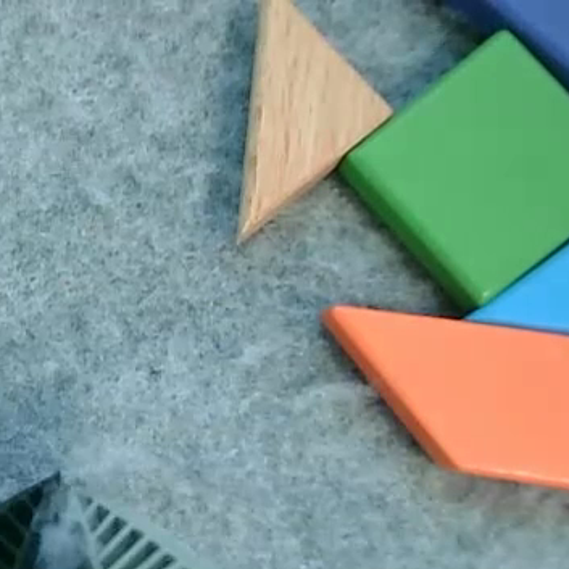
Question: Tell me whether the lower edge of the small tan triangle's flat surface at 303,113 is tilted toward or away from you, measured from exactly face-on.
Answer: Toward

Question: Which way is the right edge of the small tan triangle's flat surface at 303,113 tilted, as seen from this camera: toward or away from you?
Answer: Away

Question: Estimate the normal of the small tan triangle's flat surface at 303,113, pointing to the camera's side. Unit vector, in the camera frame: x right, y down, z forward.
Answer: (0.16, -0.25, -0.96)

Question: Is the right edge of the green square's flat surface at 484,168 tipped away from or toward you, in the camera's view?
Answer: Away

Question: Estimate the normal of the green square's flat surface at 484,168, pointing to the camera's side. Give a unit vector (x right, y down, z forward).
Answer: (0.13, -0.22, -0.97)

